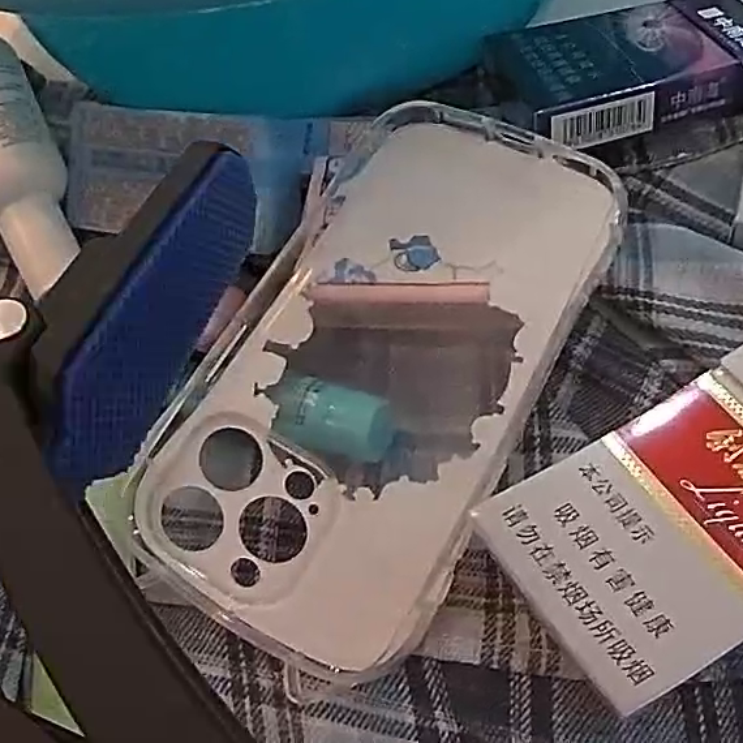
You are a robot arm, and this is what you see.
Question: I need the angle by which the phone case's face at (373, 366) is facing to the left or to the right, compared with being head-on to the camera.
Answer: To the left by 14°

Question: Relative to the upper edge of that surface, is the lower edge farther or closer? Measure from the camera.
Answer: Closer

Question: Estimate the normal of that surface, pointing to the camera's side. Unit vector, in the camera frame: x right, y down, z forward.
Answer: (-0.23, -0.31, -0.92)

